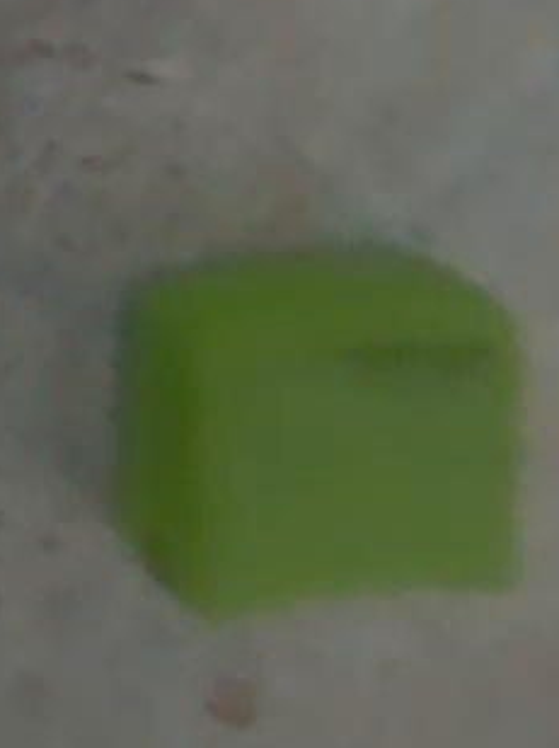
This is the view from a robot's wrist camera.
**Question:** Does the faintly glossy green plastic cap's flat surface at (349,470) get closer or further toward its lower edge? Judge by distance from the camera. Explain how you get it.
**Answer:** Normal (right, down, forward): [0.53, 0.43, -0.73]
Result: Further.

